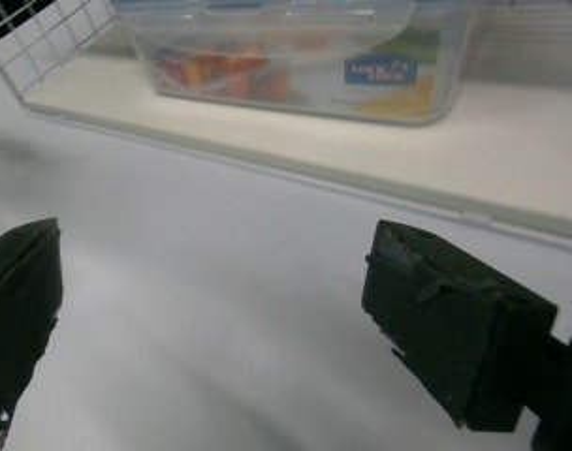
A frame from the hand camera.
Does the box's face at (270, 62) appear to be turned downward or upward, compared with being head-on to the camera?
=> Downward.
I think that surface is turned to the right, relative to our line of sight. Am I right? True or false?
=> False.
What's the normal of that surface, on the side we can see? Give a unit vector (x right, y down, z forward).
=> (-0.41, 0.82, -0.41)
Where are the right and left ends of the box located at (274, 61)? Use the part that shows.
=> (460, 76) and (113, 49)
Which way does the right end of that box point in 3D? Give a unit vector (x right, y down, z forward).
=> (0.91, 0.29, -0.30)
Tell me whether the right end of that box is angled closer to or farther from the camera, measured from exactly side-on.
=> Closer to the camera.
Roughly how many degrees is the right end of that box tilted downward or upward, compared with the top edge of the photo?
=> 4° downward.
